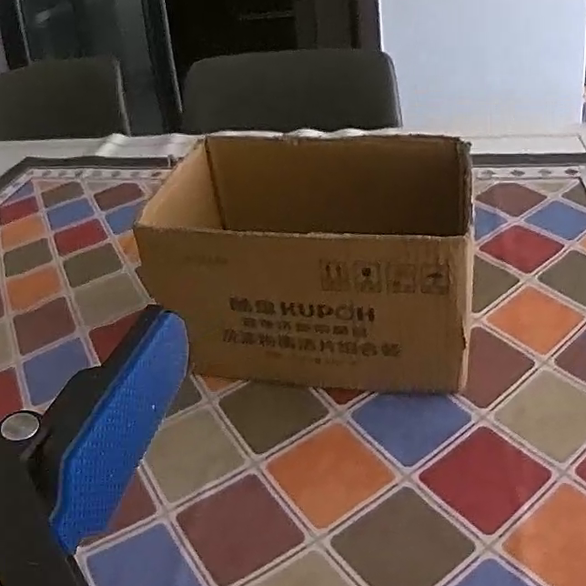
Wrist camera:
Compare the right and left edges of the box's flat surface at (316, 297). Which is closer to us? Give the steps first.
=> Normal (right, down, forward): x=-0.25, y=0.65, z=-0.71
Result: Right.
